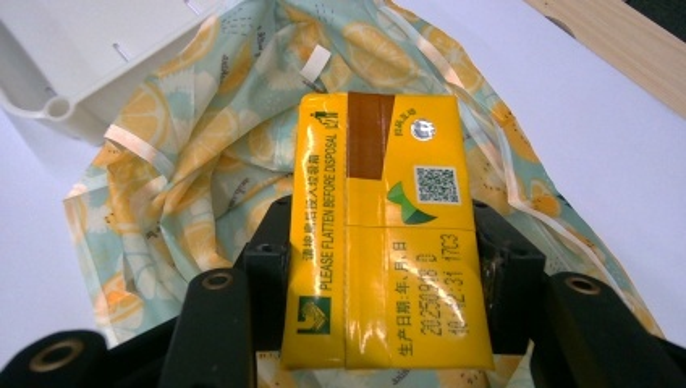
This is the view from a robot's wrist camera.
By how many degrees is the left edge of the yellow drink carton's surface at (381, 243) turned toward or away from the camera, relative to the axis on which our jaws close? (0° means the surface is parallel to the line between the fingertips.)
1° away from the camera.
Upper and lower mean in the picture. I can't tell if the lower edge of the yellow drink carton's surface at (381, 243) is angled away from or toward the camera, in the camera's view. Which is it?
Toward the camera.
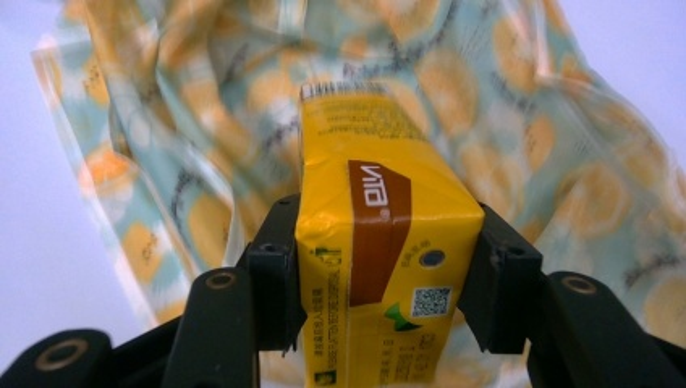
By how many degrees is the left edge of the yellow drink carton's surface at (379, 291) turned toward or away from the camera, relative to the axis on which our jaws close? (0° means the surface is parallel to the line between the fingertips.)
5° toward the camera.
